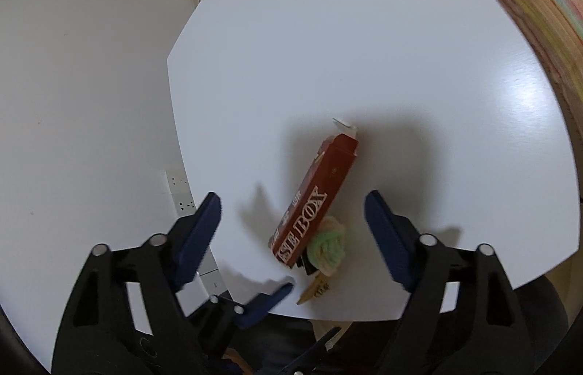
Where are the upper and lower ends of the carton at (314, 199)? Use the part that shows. (347, 134) and (279, 262)
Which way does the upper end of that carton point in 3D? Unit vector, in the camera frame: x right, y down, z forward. [0.42, -0.86, -0.28]
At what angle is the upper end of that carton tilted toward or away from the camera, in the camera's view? Toward by 18°
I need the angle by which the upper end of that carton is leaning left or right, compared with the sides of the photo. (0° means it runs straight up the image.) Right by 28°
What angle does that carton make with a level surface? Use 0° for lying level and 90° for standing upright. 13°
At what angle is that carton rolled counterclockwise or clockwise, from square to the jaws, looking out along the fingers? Clockwise by 25°
